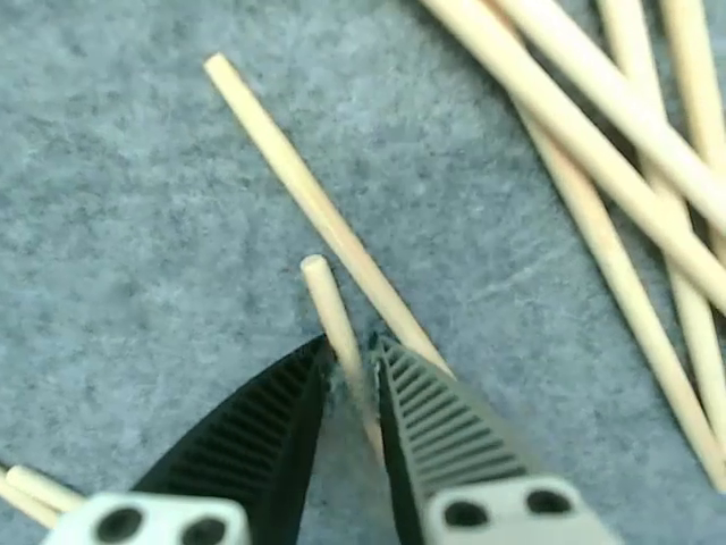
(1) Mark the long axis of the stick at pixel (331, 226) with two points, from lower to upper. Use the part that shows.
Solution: (441, 379) and (210, 58)
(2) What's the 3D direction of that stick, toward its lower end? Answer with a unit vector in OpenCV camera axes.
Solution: x=0.55, y=0.76, z=0.34
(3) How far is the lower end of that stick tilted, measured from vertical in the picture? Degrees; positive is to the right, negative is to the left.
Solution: 36
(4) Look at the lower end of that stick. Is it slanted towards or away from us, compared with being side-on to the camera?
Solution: away from us
